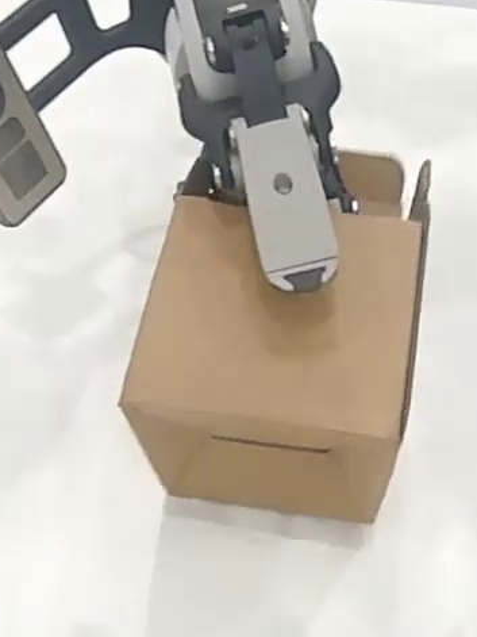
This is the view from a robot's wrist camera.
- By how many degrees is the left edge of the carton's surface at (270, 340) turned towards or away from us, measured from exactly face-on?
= 2 degrees away from us.
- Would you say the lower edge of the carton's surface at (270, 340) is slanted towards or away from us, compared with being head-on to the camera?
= Towards us.
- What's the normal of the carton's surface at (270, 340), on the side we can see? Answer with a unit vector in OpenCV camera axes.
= x=-0.07, y=-0.54, z=-0.84
